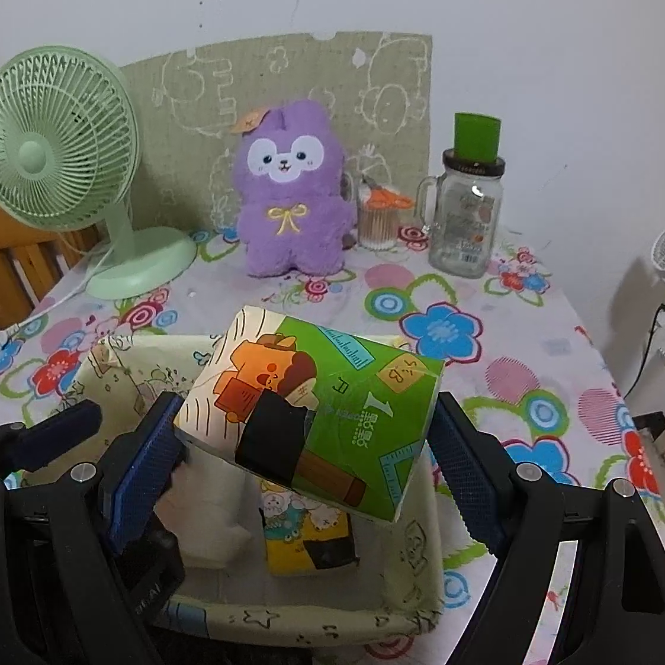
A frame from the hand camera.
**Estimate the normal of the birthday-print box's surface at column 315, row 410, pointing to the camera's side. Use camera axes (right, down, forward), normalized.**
x=-0.06, y=-0.54, z=-0.84

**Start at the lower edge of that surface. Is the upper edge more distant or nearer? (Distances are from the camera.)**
More distant

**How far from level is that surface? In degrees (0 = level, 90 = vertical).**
15 degrees

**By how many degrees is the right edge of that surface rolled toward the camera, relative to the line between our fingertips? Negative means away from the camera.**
7

